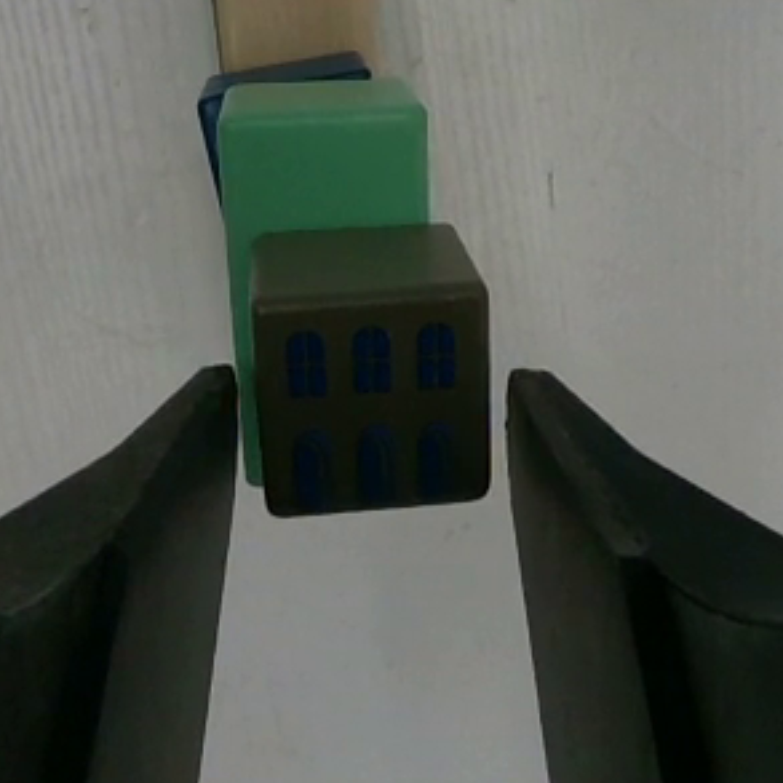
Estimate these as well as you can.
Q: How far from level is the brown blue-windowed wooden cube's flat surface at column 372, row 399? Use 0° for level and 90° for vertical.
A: 2°
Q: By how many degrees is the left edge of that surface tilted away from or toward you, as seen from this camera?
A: 4° toward me
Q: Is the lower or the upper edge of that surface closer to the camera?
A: The upper edge
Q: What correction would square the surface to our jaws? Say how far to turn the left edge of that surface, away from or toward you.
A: Turn it 5° away from me
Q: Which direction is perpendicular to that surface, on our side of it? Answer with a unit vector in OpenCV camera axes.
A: x=0.08, y=0.39, z=-0.92
